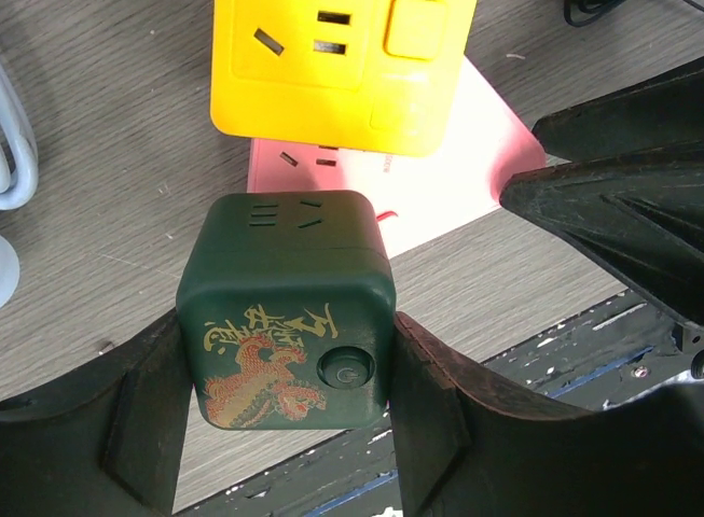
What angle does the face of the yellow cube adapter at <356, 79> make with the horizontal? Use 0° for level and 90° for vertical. 9 degrees
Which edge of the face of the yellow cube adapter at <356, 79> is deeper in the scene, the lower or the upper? Lower
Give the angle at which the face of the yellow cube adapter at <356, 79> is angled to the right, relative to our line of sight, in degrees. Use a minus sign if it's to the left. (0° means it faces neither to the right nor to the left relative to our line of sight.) 10
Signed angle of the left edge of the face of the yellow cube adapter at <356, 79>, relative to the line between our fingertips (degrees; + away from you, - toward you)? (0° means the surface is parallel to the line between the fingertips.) -3
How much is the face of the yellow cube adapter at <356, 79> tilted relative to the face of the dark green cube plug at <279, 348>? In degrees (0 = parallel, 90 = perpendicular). 4 degrees
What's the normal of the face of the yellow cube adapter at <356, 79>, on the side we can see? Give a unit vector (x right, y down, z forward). [0.16, 0.50, -0.85]
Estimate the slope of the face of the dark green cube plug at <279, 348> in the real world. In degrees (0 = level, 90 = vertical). 12 degrees
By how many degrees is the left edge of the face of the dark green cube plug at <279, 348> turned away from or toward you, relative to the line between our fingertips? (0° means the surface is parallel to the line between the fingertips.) 0 degrees
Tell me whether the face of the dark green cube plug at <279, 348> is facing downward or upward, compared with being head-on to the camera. Down
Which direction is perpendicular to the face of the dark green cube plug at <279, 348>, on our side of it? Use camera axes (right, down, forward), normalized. [0.11, 0.45, -0.88]
